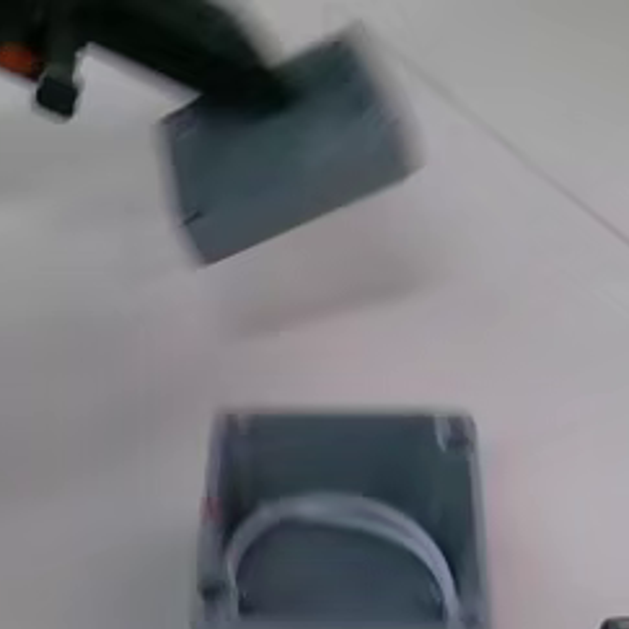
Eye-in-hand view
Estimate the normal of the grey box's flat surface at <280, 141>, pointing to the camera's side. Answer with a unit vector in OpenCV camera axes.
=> x=-0.29, y=-0.59, z=-0.76
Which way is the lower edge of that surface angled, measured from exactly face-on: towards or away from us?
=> Towards
